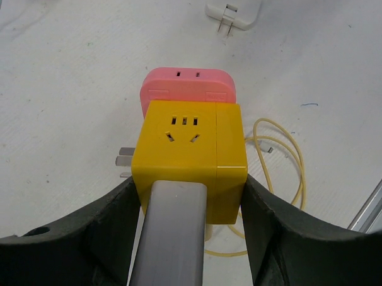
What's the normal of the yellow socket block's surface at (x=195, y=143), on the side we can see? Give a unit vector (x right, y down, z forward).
[-0.02, -0.68, -0.73]

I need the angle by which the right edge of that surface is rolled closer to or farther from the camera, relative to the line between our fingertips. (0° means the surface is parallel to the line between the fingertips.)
0 deg.

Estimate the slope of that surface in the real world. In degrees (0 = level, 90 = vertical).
37 deg.

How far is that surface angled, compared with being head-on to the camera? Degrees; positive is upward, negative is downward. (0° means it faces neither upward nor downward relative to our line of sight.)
43

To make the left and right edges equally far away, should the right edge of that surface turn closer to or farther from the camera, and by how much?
Turn it farther from the camera by 1 deg.

